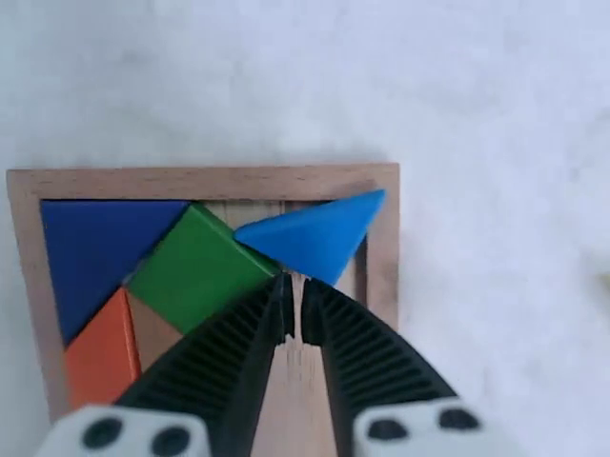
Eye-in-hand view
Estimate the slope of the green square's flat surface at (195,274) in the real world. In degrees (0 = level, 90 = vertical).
1 degree
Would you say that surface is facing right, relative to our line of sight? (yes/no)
No
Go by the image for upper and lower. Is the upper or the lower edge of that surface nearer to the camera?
Upper
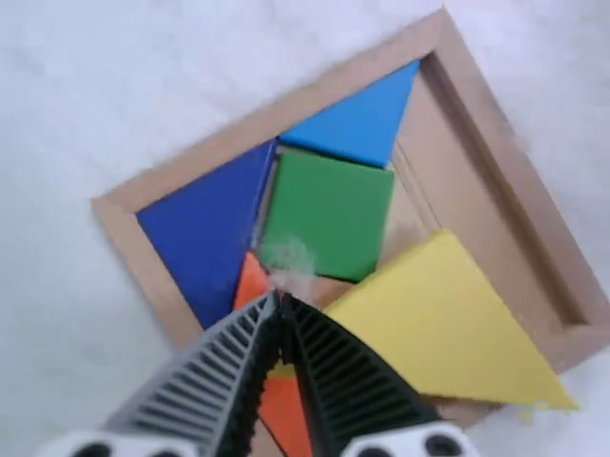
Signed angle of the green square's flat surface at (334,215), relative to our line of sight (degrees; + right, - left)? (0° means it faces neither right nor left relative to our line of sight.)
6
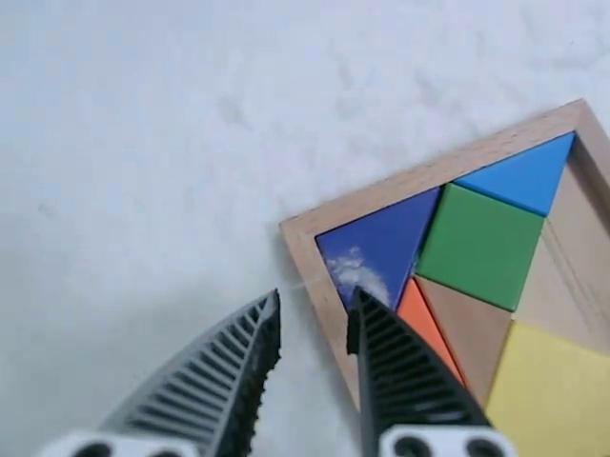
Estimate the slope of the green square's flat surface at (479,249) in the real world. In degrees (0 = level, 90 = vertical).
1 degree
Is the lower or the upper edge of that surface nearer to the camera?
Lower
